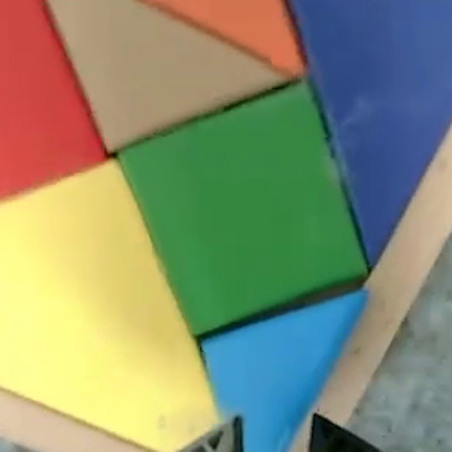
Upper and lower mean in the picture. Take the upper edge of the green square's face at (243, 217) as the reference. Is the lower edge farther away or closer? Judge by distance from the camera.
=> Farther away.
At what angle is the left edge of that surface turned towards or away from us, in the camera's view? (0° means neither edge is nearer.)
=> Away by 4°.
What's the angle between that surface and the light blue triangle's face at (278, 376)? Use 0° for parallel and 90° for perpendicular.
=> 2°.
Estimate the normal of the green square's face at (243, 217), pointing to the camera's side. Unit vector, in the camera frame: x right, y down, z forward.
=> [-0.10, 0.16, -0.98]
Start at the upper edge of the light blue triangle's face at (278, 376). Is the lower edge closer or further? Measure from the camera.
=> Further.
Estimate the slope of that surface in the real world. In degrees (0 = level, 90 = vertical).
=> 2°.
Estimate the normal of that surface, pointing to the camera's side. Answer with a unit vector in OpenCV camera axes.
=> [-0.09, 0.19, -0.98]
